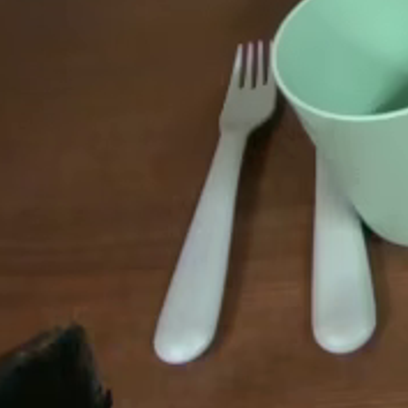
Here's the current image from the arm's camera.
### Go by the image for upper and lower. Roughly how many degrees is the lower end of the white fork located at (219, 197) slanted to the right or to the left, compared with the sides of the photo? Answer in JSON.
{"direction": "left", "degrees": 15}

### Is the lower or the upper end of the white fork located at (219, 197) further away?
the upper end

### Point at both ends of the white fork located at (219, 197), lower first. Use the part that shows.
(174, 363) and (262, 43)

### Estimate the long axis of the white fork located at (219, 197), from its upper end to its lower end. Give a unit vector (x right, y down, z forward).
(-0.20, 0.77, -0.60)

